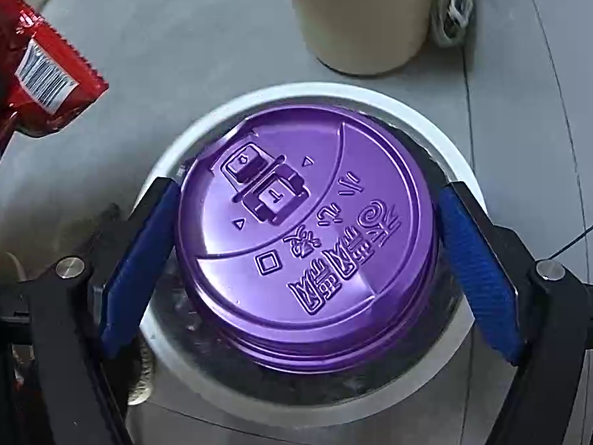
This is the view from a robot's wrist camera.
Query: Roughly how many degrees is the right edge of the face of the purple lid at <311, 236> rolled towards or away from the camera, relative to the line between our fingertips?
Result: 7° towards
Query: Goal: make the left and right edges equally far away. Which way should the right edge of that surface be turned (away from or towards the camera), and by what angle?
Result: Turn it 7° away from the camera
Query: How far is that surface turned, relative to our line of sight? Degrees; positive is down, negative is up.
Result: -19
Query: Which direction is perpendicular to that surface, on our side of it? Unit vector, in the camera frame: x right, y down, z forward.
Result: [-0.14, -0.36, -0.92]
